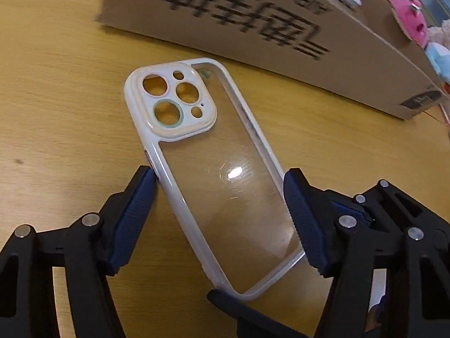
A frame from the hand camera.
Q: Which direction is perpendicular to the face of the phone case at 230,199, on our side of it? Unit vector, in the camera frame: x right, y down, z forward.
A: (0.46, -0.24, -0.85)
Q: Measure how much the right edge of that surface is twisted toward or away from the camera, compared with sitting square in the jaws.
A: away from the camera by 26°
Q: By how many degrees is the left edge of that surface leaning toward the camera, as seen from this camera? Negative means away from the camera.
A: 29
